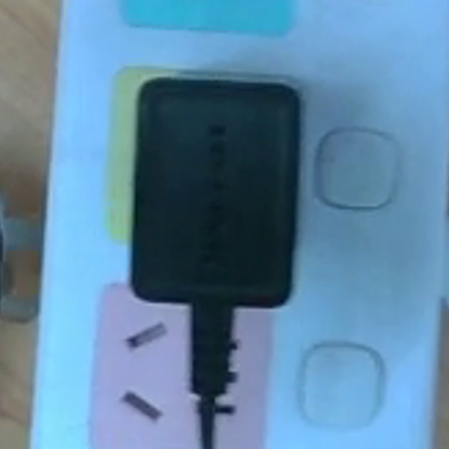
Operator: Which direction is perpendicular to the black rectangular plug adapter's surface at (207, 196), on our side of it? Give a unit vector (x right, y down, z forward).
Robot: (-0.03, 0.18, -0.98)
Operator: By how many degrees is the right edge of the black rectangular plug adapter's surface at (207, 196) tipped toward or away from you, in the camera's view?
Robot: 2° toward
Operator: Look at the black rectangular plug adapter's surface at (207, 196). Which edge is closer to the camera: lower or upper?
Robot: upper
